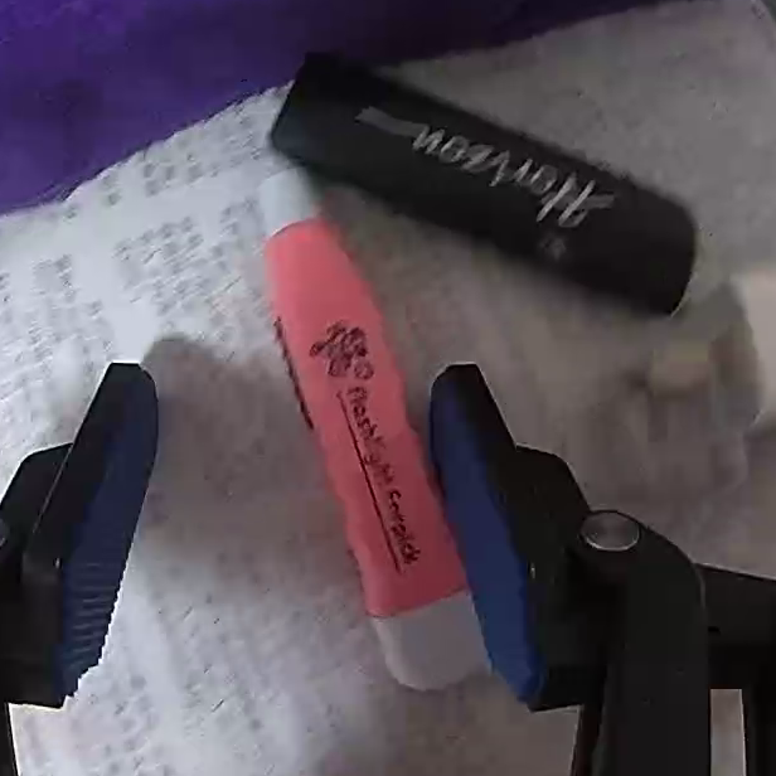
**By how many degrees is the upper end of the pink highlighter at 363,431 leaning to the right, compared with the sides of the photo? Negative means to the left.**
-18

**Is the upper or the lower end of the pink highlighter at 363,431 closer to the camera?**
Lower

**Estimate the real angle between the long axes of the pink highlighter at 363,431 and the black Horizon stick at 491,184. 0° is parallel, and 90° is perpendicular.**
48 degrees

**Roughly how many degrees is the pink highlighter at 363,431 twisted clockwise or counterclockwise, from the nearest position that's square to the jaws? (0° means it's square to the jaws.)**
CCW by 21 degrees

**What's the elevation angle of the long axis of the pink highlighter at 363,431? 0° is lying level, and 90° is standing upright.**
4 degrees

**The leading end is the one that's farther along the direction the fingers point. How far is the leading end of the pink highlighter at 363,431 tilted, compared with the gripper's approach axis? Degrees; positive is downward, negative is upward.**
-46

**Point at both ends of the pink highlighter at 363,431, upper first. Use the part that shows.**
280,172 and 445,688

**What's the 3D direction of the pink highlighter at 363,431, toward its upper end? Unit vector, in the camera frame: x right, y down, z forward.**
x=-0.31, y=-0.93, z=0.20

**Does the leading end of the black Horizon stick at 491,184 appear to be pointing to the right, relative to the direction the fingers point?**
No

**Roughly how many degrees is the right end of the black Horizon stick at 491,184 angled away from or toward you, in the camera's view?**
Away by 5 degrees

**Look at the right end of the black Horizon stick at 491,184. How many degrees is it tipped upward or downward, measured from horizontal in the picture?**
Down by 26 degrees

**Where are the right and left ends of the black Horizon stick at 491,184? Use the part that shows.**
691,284 and 287,89

